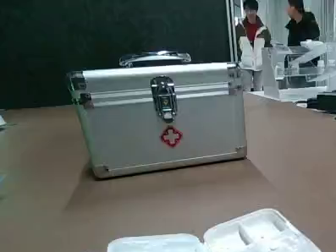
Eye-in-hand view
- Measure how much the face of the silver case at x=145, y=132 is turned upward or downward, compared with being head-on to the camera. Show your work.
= Normal (right, down, forward): [0.06, 0.17, -0.98]
Result: Down by 11°
